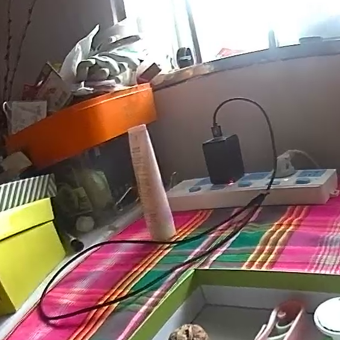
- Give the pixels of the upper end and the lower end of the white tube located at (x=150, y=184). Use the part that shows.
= (x=136, y=126) and (x=166, y=241)
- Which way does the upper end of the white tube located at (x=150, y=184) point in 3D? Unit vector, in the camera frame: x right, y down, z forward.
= (-0.26, -0.96, -0.14)
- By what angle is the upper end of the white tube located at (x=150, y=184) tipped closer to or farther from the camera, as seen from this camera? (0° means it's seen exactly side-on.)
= 10° closer to the camera
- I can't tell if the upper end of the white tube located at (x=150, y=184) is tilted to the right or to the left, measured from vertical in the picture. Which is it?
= to the left
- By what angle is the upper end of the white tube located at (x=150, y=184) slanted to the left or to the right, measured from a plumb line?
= 2° to the right
